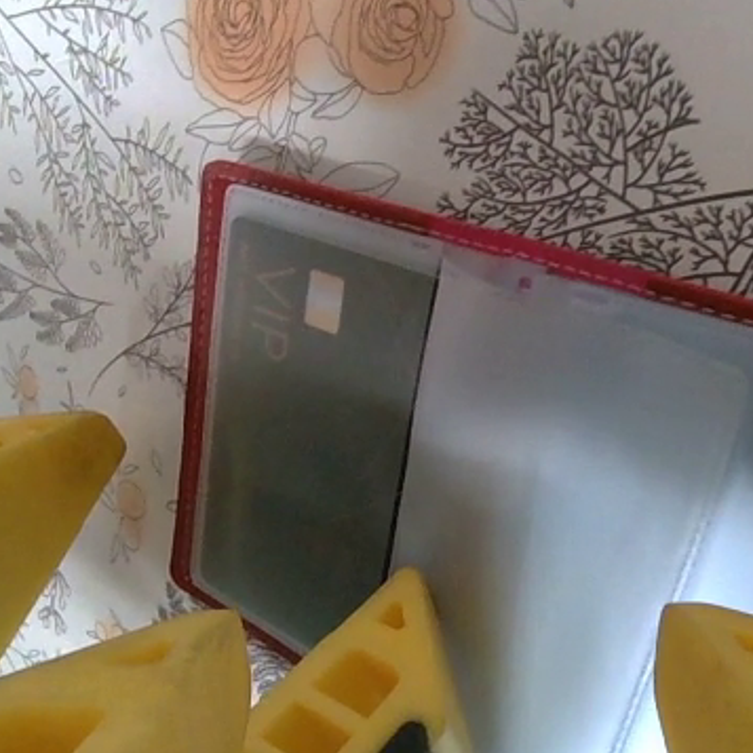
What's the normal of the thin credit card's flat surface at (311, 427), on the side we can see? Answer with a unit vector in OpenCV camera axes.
x=-0.65, y=0.18, z=-0.74
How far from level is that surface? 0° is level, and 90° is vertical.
2°
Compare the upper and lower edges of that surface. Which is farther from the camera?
lower
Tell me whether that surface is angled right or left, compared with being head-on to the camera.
left
